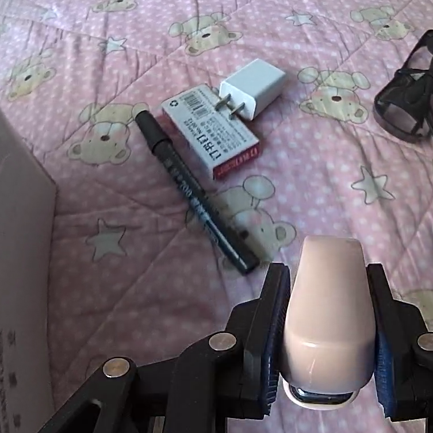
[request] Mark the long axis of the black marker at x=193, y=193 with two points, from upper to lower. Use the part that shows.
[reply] x=139, y=112 and x=252, y=271
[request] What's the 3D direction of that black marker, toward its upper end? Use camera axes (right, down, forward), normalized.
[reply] (-0.56, -0.74, 0.36)
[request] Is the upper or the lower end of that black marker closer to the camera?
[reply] lower
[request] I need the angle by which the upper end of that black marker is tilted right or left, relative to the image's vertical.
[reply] left by 35 degrees
